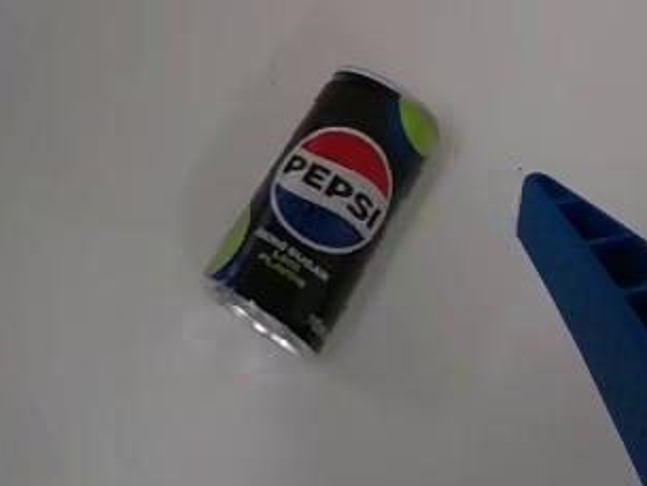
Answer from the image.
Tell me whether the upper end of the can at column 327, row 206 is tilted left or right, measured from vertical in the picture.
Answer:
Right
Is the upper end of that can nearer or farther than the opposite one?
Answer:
Farther
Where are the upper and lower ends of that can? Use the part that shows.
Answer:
column 390, row 84 and column 261, row 333
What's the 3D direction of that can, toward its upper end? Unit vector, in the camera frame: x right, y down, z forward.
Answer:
x=0.46, y=-0.86, z=0.20
